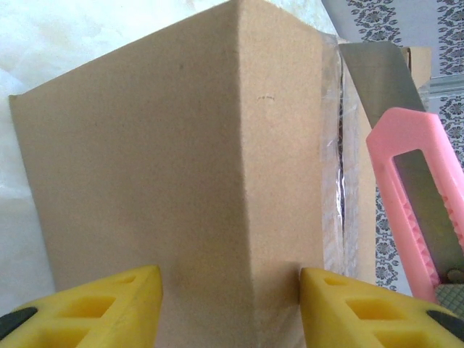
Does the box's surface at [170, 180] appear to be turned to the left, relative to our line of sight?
yes

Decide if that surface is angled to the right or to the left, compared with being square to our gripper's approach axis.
left

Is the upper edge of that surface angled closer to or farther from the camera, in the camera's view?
closer

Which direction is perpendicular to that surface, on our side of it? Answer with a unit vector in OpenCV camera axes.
[-0.61, 0.18, -0.77]

